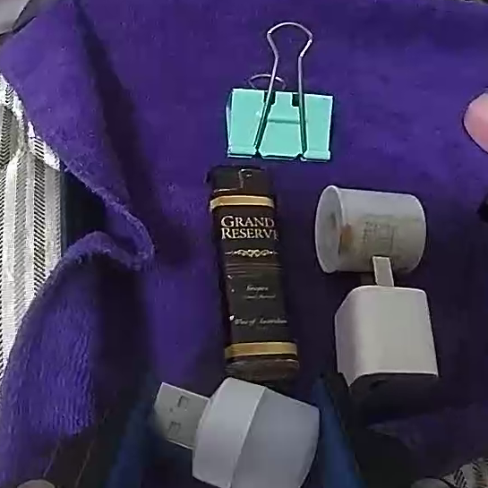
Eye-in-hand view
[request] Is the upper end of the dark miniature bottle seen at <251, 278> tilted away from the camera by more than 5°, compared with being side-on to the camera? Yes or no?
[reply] yes
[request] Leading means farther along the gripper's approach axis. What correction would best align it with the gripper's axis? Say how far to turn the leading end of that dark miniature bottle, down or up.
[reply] turn it 43° down
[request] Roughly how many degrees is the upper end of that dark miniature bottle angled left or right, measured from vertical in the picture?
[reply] 7° left
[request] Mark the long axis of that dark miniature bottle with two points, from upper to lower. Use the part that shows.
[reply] <237, 164> and <264, 393>
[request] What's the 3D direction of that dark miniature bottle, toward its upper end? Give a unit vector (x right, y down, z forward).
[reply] x=-0.10, y=-0.85, z=0.52
